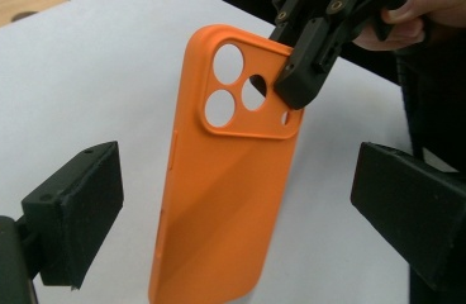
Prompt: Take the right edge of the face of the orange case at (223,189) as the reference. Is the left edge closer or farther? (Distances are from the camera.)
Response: closer

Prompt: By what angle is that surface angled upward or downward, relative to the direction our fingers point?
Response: down by 4°

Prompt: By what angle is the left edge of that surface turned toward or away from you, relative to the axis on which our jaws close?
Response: toward by 27°

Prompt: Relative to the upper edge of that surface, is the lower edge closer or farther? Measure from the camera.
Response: farther

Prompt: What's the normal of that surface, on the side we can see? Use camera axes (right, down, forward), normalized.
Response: x=0.53, y=0.32, z=-0.79

